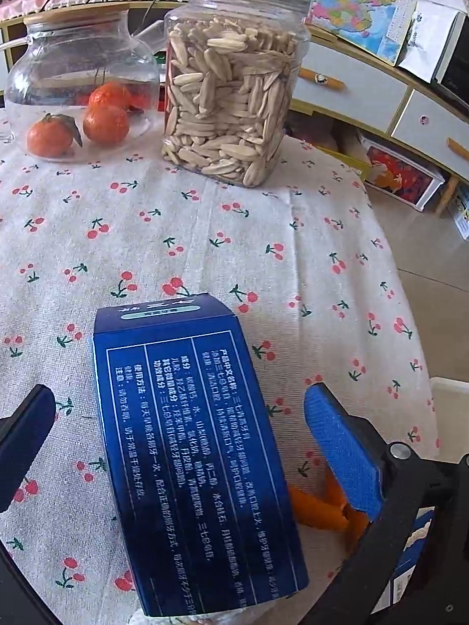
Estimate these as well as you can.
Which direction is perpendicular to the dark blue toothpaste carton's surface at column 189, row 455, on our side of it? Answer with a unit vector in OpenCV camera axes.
x=0.22, y=-0.48, z=-0.85
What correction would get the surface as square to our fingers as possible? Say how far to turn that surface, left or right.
turn it left by 6°
